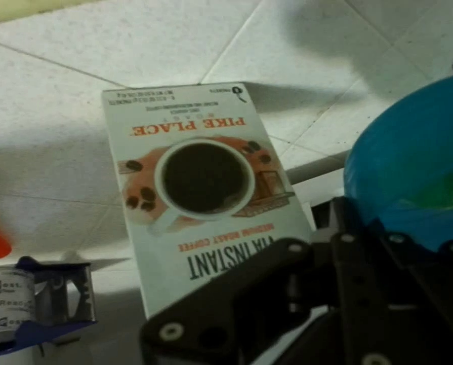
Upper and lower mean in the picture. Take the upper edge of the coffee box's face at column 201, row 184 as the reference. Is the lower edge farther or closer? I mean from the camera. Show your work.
Normal (right, down, forward): (0.12, -0.56, -0.82)
Result: closer
